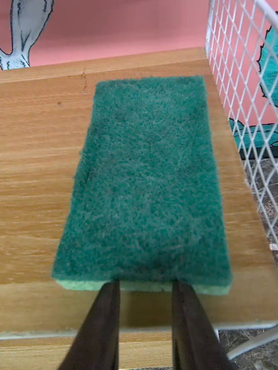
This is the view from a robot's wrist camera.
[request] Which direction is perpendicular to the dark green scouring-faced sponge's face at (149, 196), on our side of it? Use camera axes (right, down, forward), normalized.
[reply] [-0.12, -0.52, -0.85]
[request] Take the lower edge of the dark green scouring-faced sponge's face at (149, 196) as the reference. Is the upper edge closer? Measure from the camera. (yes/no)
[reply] no
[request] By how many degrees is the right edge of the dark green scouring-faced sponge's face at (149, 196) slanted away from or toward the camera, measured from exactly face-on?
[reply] toward by 6°
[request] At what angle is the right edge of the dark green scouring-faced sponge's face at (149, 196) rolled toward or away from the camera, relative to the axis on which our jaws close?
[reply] toward by 6°
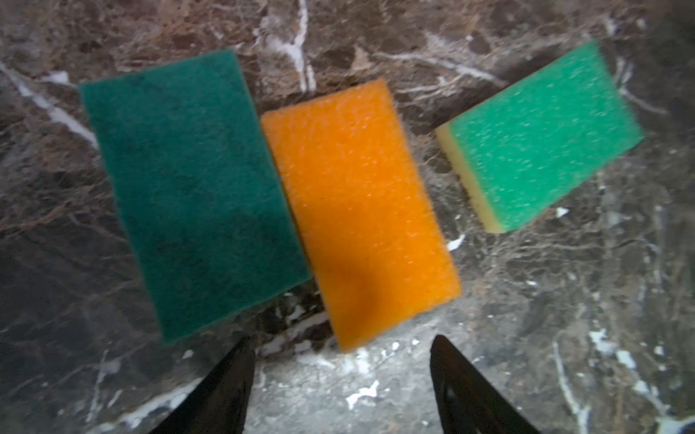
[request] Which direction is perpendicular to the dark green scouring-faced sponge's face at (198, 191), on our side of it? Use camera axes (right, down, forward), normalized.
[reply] [0.19, -0.08, -0.98]
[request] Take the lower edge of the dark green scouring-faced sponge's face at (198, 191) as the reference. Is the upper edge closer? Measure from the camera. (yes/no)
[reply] no
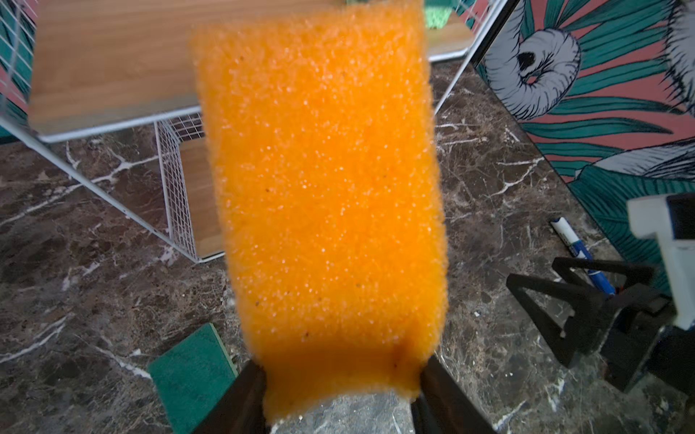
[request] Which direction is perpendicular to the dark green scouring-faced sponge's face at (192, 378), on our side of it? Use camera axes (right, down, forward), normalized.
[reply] [0.17, -0.40, -0.90]
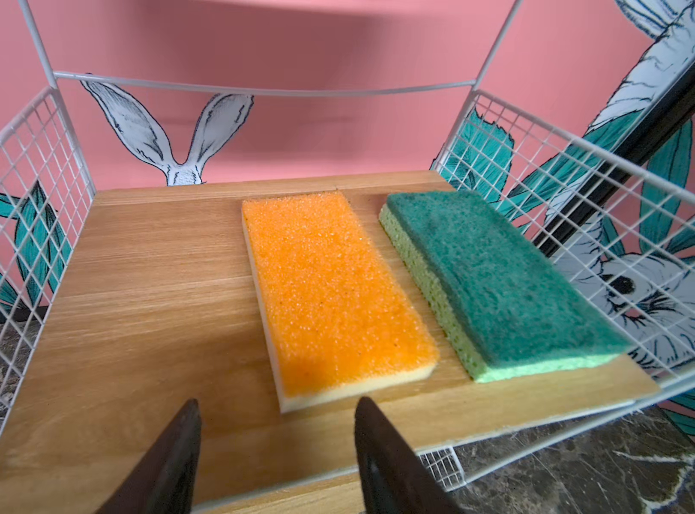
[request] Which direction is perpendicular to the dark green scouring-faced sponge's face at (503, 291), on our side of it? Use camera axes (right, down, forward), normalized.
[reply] [0.20, -0.70, -0.69]
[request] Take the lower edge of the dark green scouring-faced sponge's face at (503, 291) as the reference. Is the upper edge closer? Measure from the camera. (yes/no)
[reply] no
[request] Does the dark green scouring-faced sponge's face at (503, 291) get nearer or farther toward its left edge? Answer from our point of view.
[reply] nearer
